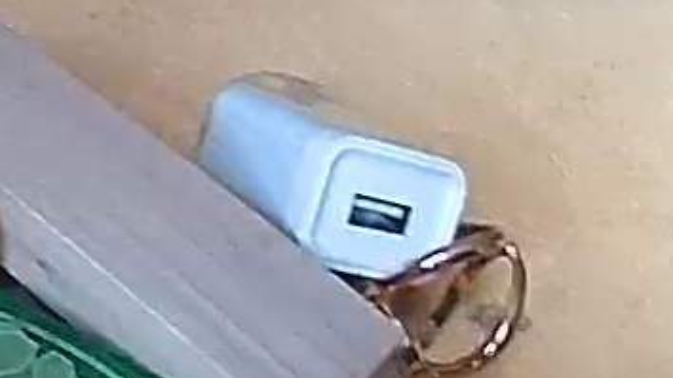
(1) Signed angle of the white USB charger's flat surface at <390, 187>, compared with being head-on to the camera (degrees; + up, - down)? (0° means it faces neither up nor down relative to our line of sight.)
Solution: -13
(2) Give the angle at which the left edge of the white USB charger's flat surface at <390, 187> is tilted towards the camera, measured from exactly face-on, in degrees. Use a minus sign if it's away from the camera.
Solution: 33
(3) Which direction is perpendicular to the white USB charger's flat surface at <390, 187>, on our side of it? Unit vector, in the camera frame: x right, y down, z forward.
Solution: (0.49, 0.19, -0.85)
